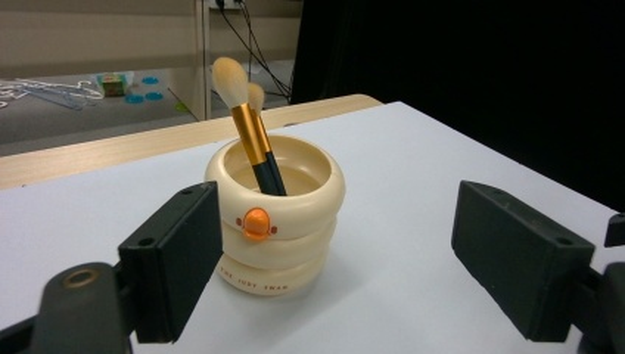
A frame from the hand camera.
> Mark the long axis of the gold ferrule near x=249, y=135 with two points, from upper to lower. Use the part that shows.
x=239, y=105 and x=258, y=164
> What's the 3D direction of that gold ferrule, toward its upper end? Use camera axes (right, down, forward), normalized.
(-0.28, -0.95, -0.14)
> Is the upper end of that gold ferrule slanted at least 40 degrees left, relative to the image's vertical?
no
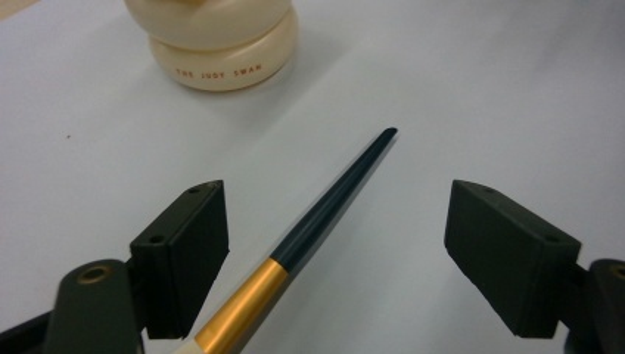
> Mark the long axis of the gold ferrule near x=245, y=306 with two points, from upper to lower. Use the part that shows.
x=281, y=267 and x=203, y=351
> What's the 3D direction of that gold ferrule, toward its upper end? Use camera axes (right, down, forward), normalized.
(0.66, -0.64, 0.41)
